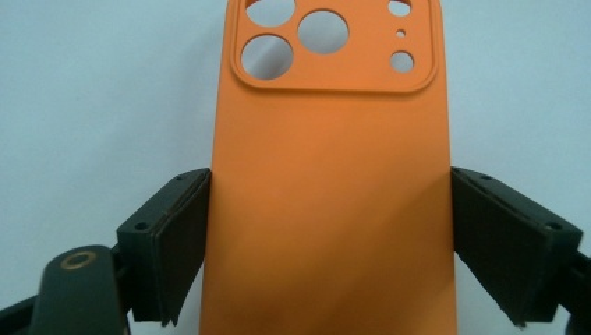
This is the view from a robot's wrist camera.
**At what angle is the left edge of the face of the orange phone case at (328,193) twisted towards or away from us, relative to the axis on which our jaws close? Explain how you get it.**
Normal (right, down, forward): [-0.01, -0.15, -0.99]
Line between the fingertips: [1.00, 0.00, 0.00]
Result: Away from us by 1 deg

